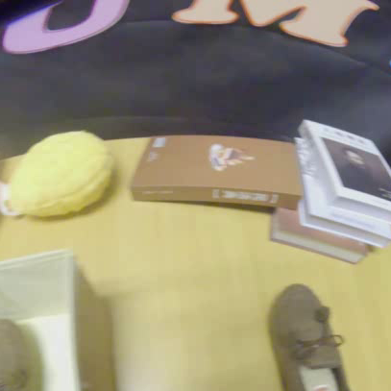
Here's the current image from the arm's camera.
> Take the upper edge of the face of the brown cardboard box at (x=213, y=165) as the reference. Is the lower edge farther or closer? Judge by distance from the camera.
Closer.
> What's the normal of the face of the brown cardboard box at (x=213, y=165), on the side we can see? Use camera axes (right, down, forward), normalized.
[-0.02, -0.69, -0.72]
